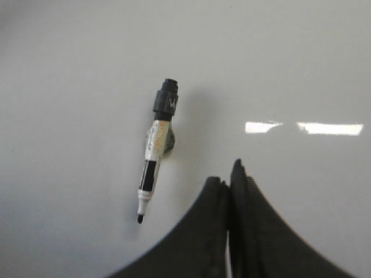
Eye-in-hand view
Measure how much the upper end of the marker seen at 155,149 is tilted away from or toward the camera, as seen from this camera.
0 degrees.

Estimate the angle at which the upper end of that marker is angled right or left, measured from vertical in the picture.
Right by 13 degrees.

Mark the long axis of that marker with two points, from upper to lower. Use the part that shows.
171,79 and 139,223

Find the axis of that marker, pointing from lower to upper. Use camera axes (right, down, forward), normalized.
(0.20, -0.98, 0.04)

